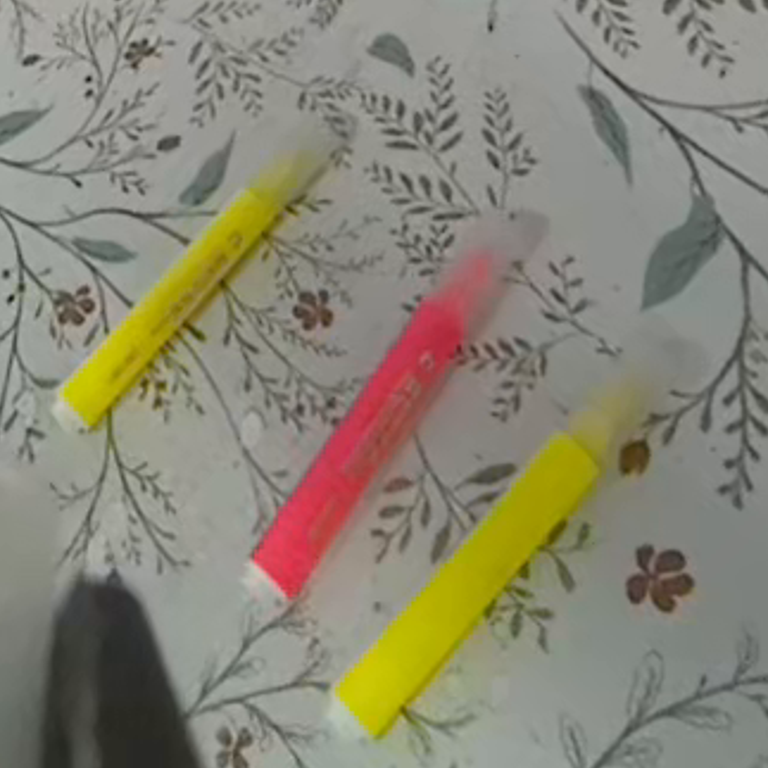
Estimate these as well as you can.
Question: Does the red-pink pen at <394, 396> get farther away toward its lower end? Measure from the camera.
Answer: No.

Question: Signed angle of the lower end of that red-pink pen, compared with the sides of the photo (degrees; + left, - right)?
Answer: 34

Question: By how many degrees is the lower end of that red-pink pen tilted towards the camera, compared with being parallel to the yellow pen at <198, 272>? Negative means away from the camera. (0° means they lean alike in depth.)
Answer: 5

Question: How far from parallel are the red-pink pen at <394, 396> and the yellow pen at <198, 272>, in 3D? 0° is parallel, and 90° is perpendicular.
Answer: 8°.

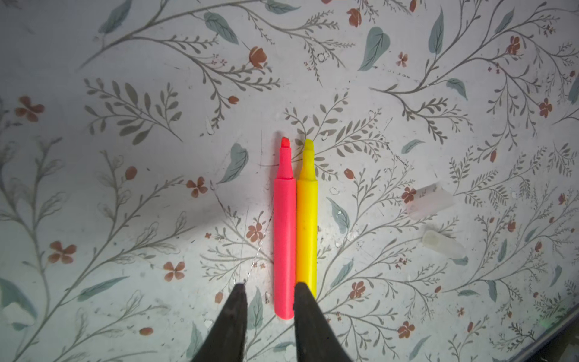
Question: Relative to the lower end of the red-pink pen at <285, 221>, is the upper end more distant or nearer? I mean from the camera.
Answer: Nearer.

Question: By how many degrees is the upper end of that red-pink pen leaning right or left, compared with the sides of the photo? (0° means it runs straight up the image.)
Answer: 0°.

